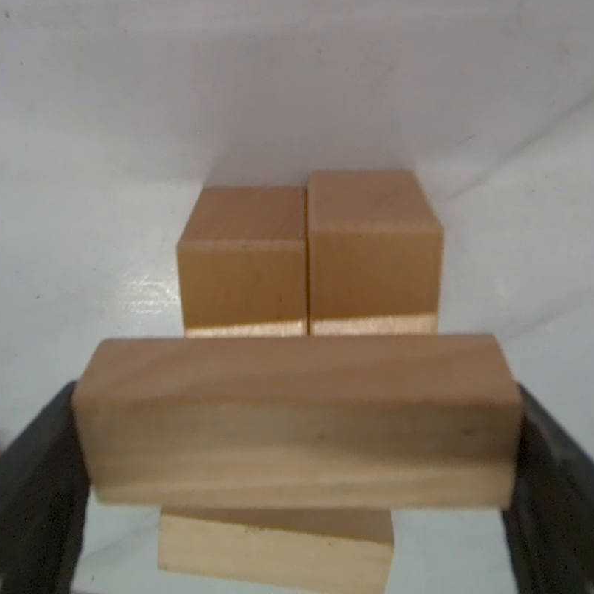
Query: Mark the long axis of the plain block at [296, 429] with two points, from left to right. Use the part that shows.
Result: [67, 432] and [525, 424]
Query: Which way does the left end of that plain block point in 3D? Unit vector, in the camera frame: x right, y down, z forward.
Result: x=-0.99, y=0.04, z=0.10
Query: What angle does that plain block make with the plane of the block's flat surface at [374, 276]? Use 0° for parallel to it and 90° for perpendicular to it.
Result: 3°
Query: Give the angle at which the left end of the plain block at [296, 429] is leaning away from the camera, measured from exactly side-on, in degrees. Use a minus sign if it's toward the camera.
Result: 7
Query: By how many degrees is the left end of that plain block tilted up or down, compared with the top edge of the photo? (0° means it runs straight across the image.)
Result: 1° down
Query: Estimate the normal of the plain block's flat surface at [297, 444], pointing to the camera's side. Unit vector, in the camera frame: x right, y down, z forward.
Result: x=-0.06, y=0.58, z=-0.81
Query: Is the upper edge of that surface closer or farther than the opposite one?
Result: closer
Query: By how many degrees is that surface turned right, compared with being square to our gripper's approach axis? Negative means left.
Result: -4
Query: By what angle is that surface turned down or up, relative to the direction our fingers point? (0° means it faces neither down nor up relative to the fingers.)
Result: 9° up
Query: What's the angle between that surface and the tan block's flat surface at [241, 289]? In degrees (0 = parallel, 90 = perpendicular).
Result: 3°
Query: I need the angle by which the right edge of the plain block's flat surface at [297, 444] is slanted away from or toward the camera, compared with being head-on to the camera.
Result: 5° toward
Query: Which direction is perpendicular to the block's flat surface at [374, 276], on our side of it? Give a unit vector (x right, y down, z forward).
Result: x=-0.01, y=0.55, z=-0.83
